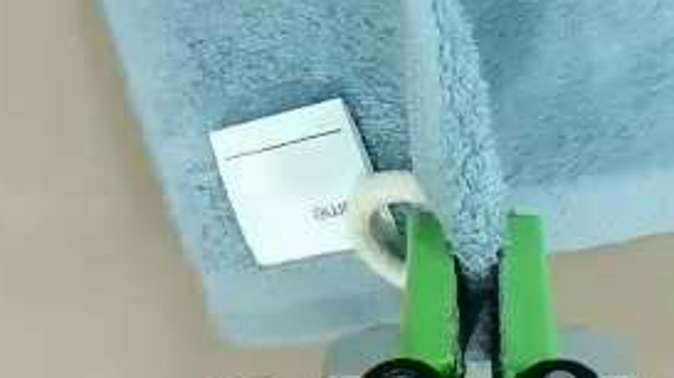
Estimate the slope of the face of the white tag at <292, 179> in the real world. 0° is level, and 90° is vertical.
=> 12 deg
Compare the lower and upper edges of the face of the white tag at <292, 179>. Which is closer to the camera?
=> Upper
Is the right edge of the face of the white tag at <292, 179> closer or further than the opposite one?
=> Closer
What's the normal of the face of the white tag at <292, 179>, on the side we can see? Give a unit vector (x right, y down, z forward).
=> [-0.18, 0.50, -0.85]
